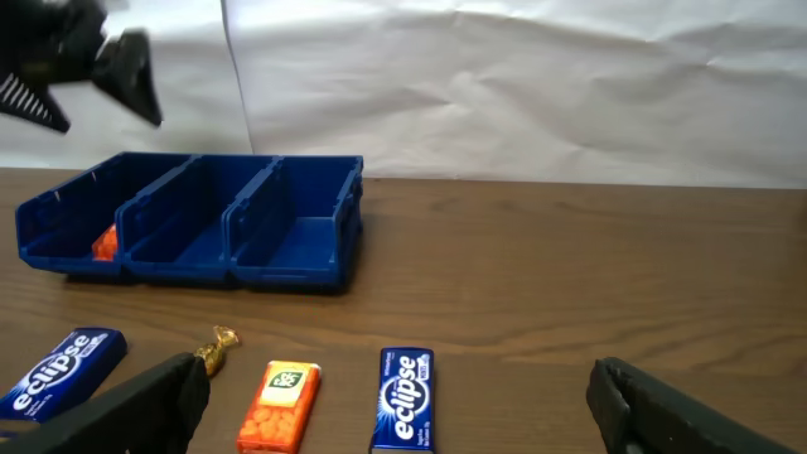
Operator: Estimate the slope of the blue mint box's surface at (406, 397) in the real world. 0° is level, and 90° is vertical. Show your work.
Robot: Normal (right, down, forward): x=0.01, y=-0.86, z=-0.50
Up: x=0.00, y=-0.87, z=-0.50
Result: 1 degree.
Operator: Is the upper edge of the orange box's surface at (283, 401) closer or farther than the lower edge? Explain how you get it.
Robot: Normal (right, down, forward): x=0.01, y=-0.86, z=-0.50
Result: Farther.
